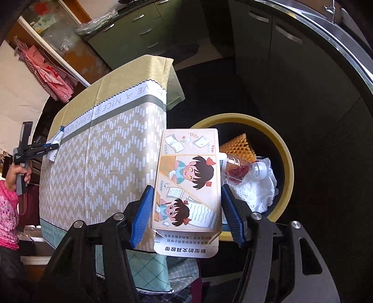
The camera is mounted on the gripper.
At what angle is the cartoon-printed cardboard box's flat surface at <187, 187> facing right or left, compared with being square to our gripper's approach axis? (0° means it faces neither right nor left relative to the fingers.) 5° left
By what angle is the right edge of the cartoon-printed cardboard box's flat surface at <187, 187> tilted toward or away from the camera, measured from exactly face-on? 3° toward
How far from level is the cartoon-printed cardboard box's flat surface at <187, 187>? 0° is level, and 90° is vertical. 13°
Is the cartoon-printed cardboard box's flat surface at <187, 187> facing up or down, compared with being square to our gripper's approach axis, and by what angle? 29° up
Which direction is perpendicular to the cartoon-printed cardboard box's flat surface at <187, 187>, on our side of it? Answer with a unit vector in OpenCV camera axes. [-0.06, -0.26, -0.96]
